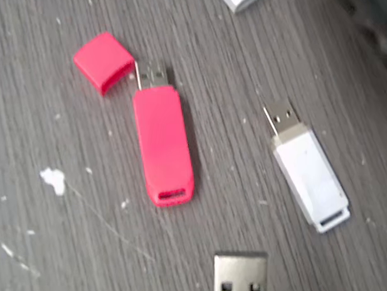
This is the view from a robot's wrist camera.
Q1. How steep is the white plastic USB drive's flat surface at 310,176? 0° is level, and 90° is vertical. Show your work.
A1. Normal (right, down, forward): [-0.01, -0.20, -0.98]
Up: [0.07, -0.29, -0.95]
Result: 7°

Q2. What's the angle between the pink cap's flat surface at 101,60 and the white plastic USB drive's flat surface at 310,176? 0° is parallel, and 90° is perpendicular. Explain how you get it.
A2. Normal (right, down, forward): [0.02, -0.31, -0.95]
Other normal: [-0.01, -0.20, -0.98]
Result: 7°

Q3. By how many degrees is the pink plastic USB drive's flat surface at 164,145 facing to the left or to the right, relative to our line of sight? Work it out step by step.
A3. Normal (right, down, forward): [0.07, -0.28, -0.96]
Result: 0°

